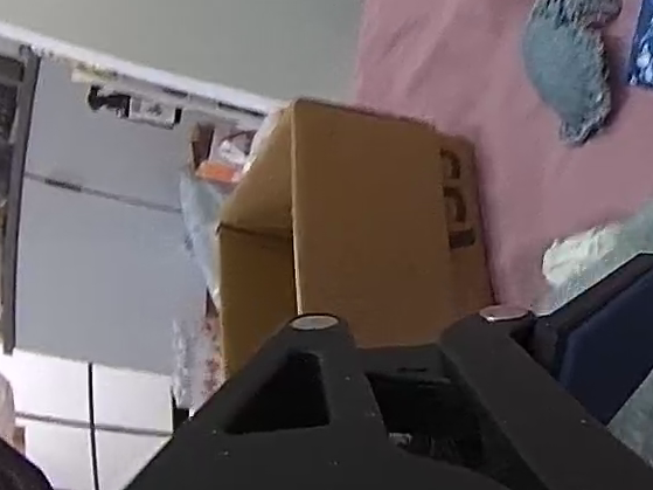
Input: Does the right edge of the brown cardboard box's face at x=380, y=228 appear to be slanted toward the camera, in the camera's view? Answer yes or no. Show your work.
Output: Normal (right, down, forward): [0.24, -0.36, -0.90]
Result: No.
